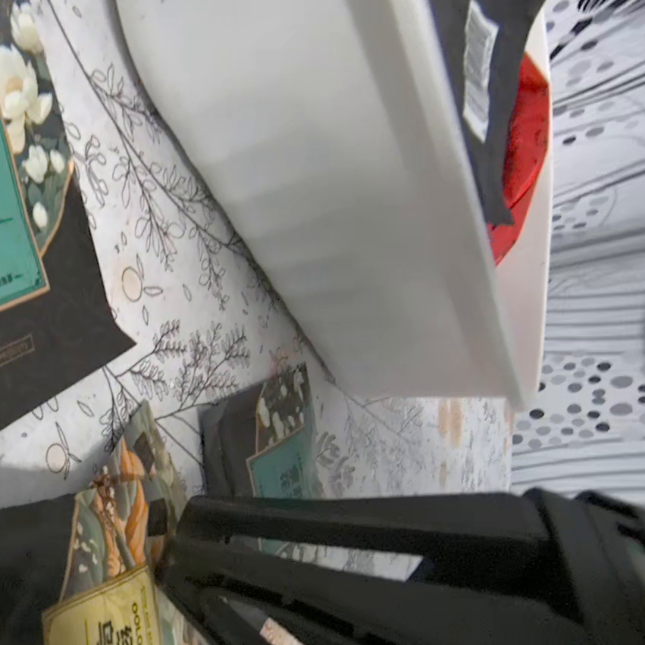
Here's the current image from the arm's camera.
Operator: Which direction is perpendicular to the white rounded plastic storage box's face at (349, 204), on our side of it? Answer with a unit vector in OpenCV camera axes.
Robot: [-0.27, 0.82, -0.50]
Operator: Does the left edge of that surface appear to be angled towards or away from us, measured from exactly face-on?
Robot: away
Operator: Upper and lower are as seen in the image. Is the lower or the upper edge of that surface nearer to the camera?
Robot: the upper edge
